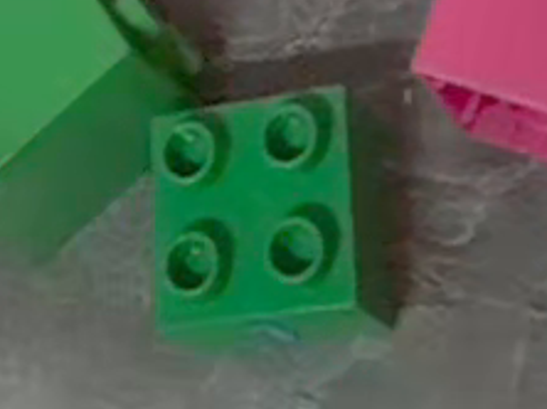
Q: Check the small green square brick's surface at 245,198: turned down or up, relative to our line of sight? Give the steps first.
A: Normal (right, down, forward): [-0.33, -0.24, -0.91]
Result: up
